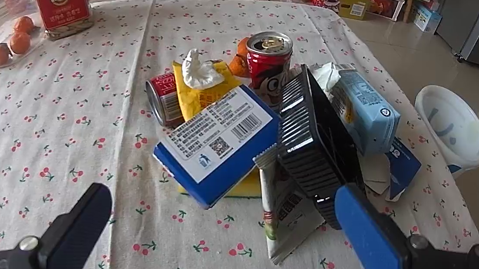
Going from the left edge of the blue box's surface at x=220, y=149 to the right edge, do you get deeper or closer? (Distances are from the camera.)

deeper

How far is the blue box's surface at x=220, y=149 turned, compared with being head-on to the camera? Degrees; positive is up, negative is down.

20

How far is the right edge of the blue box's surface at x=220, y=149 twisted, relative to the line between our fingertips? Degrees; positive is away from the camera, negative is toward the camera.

8

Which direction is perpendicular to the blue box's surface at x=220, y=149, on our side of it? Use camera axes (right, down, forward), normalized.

(0.21, -0.39, -0.90)

